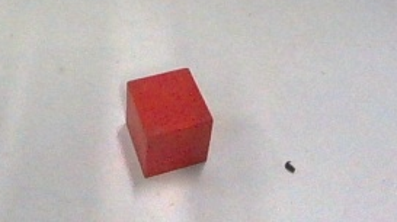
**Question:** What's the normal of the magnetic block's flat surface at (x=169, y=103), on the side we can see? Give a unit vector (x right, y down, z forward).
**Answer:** [0.04, -0.57, -0.82]

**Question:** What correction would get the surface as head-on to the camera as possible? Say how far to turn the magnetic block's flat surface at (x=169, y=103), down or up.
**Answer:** turn it 35° down

